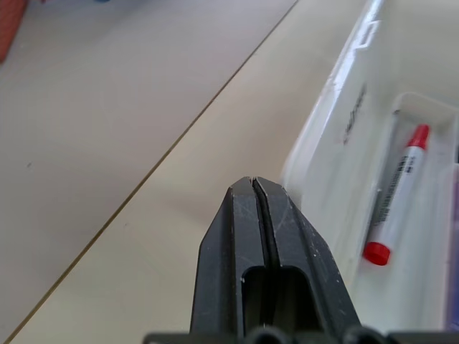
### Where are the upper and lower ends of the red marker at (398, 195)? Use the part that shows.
(423, 124) and (373, 263)

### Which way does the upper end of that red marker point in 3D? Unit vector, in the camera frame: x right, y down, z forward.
[0.55, -0.68, 0.48]

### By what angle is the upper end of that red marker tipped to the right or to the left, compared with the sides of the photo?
20° right.

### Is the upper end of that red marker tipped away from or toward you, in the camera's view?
Away.

